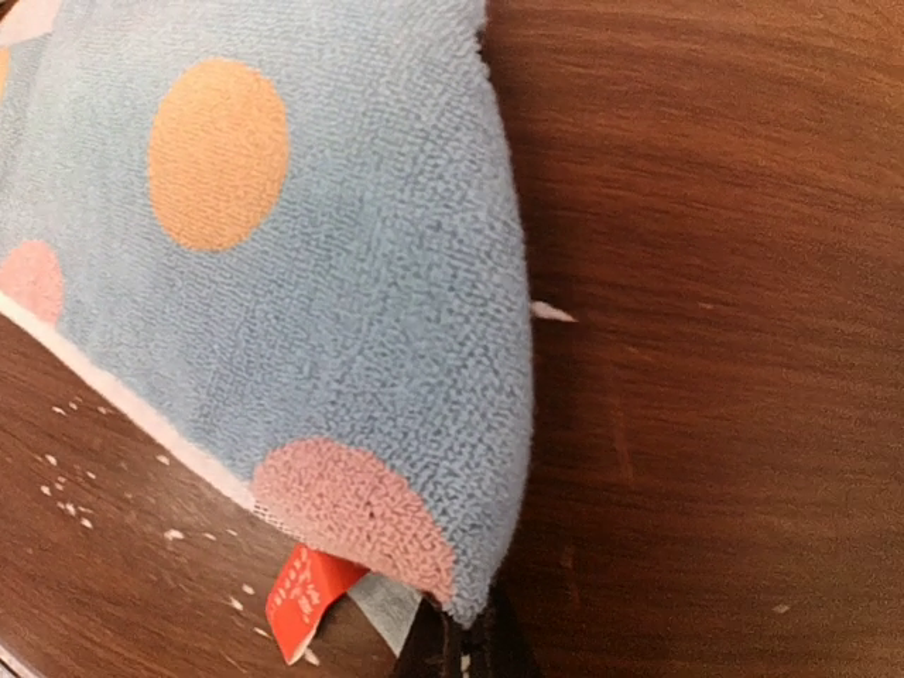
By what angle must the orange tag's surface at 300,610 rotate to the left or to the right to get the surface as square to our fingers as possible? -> Turn it to the right by 32°
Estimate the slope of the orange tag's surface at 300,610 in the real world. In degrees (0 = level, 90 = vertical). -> 23°
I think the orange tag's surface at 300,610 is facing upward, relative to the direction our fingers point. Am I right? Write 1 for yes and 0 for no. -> 1
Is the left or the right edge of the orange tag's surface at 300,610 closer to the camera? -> The right edge
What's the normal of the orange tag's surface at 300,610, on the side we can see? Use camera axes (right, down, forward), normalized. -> (-0.51, -0.05, -0.86)
